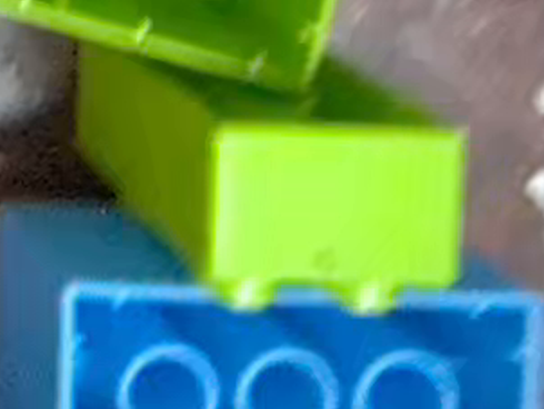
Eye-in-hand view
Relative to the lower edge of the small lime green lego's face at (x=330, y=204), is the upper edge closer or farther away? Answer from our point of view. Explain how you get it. Normal (right, down, forward): (0.52, 0.42, -0.74)
Result: closer
